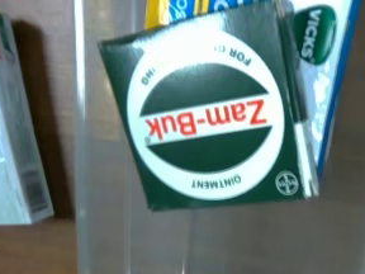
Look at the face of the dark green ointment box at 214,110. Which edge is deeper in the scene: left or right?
Left
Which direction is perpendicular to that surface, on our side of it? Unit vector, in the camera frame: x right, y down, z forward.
x=-0.47, y=0.16, z=-0.87
